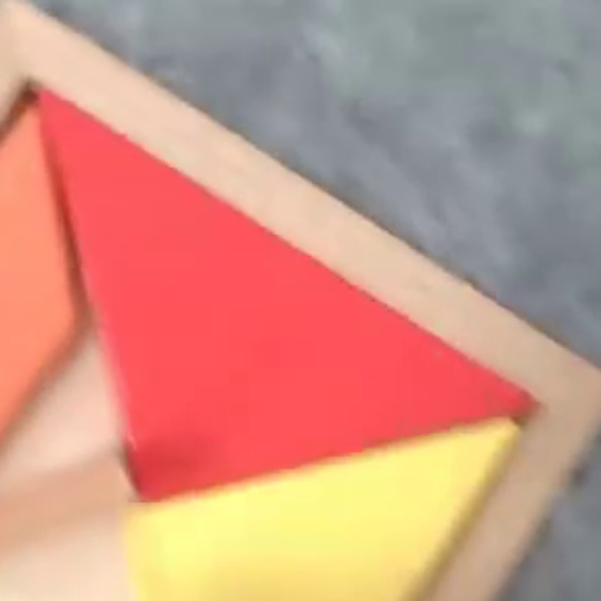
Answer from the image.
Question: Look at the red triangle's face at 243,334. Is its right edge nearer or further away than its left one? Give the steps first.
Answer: Normal (right, down, forward): (0.22, -0.14, -0.97)
Result: Further away.

